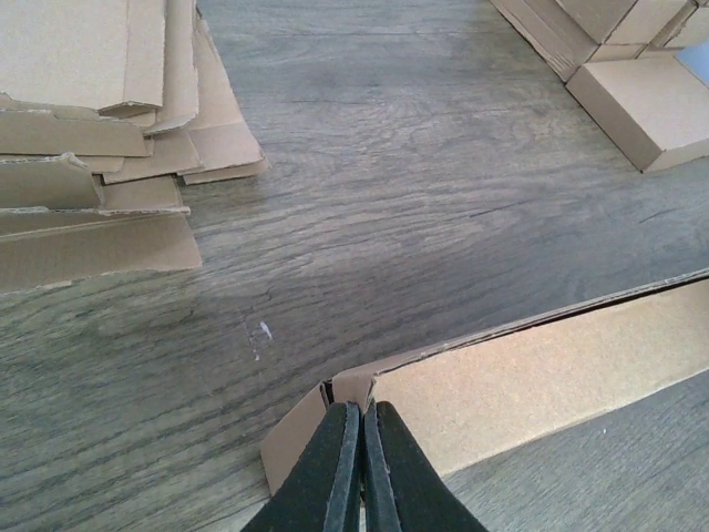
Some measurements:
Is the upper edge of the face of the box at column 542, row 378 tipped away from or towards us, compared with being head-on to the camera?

away

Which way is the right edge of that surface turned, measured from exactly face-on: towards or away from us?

away

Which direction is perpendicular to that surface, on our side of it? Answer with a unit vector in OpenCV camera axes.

x=0.30, y=-0.47, z=-0.83

